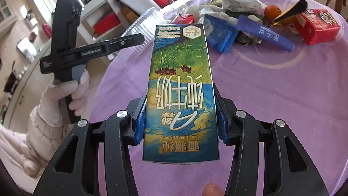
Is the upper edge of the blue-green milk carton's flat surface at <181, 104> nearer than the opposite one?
nope

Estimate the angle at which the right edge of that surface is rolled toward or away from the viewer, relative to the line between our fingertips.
0°

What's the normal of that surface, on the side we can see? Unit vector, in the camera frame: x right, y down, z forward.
x=-0.04, y=-0.31, z=-0.95

